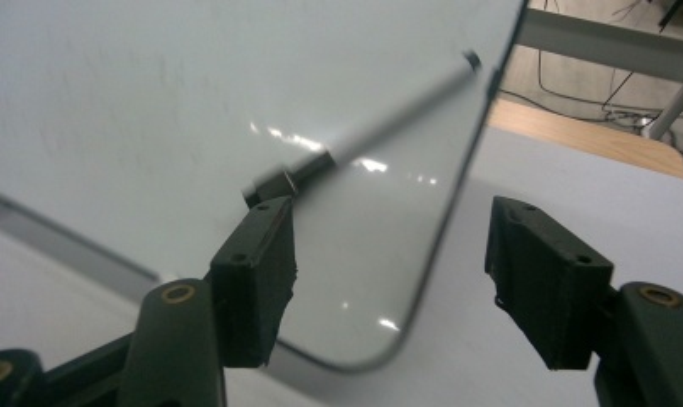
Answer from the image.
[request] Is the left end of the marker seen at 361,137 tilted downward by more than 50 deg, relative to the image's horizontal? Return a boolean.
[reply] False
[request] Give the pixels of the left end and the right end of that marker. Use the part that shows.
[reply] 250,208 and 480,61
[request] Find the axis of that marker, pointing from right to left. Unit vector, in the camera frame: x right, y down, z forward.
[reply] (-0.84, 0.52, 0.15)
